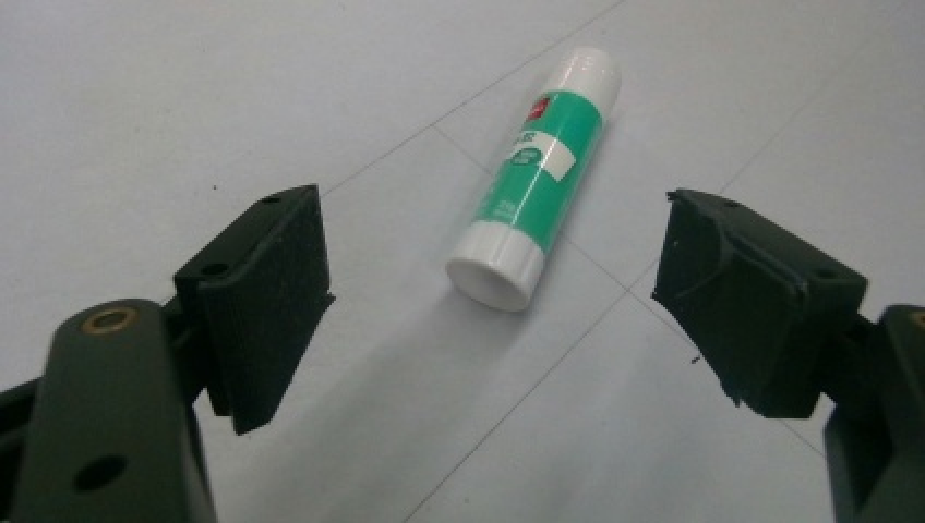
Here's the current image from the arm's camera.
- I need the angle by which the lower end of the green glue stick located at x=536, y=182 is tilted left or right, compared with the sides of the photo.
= left by 27°
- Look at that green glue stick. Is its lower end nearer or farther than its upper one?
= nearer
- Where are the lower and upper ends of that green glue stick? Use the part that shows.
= x=476, y=299 and x=603, y=52
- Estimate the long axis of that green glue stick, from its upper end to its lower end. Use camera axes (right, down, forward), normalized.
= x=-0.44, y=0.79, z=-0.43
